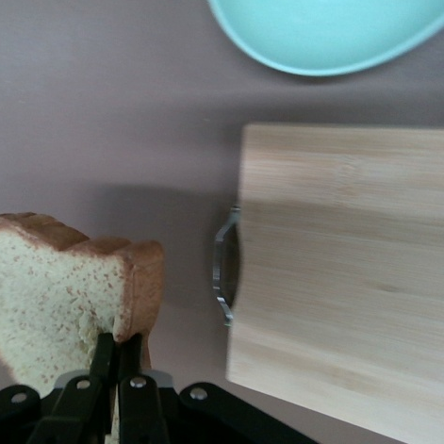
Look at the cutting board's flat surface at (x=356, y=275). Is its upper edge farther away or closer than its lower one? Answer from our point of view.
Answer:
closer
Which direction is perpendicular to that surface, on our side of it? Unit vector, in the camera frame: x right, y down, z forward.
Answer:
x=-0.29, y=0.33, z=-0.90
